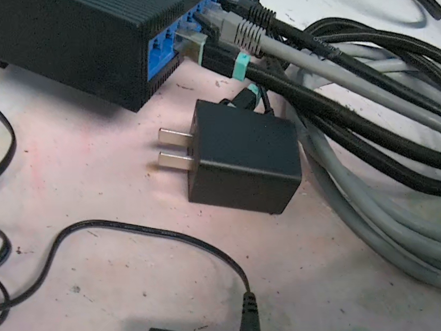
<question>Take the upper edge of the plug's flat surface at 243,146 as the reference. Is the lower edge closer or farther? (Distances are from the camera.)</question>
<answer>Closer.</answer>
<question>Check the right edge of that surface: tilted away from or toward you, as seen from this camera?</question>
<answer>Away.</answer>
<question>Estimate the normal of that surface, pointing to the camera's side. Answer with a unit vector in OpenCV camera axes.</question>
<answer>(0.26, -0.65, -0.71)</answer>
